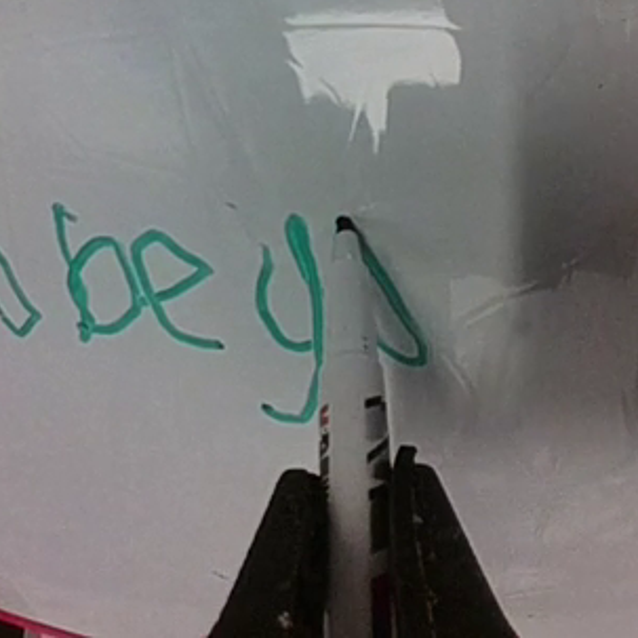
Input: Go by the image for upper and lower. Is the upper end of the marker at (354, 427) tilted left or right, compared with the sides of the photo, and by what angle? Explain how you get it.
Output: Ends: upper (349, 217); lower (360, 637)
Result: 2° left
